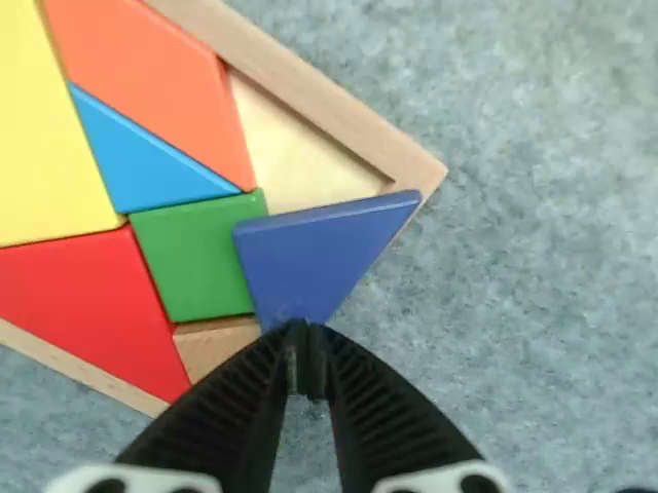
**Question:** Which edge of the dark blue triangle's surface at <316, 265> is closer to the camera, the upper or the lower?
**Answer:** The upper edge.

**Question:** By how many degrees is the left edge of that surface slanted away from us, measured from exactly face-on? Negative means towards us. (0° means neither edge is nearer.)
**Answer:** 5

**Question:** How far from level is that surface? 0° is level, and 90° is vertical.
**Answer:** 6 degrees.

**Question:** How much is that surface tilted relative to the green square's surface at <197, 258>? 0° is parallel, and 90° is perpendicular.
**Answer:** 6 degrees.

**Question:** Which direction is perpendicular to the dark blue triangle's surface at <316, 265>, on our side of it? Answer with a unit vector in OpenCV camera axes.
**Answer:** (-0.05, 0.49, -0.87)

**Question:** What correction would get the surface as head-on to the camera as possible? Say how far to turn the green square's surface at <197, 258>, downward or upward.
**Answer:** Turn it 26 degrees upward.

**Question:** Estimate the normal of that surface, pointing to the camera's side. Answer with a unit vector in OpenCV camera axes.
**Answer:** (-0.04, 0.40, -0.92)

